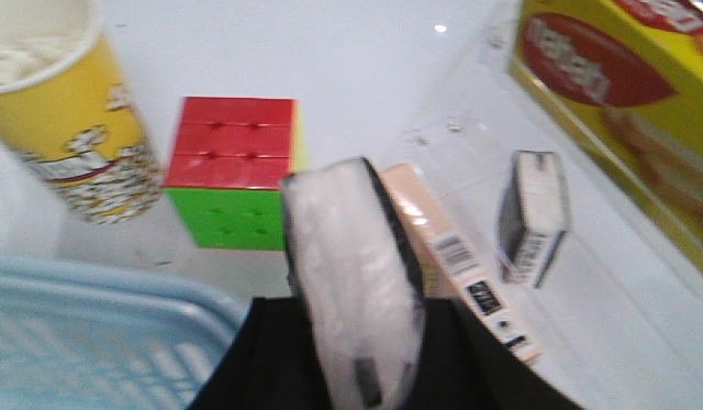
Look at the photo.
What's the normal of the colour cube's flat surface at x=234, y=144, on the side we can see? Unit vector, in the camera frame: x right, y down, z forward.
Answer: x=0.01, y=-0.52, z=-0.85
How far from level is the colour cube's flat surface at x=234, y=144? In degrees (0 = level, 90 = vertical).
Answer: 1°
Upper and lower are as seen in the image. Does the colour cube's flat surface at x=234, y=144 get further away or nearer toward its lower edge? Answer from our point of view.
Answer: nearer
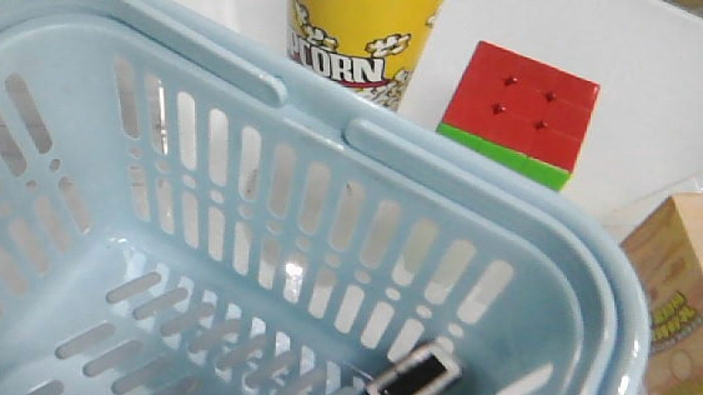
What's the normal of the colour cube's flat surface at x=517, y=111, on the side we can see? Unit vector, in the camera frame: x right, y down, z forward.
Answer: x=0.15, y=-0.57, z=-0.81
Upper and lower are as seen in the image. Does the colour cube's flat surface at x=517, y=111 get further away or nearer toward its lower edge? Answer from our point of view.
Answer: nearer
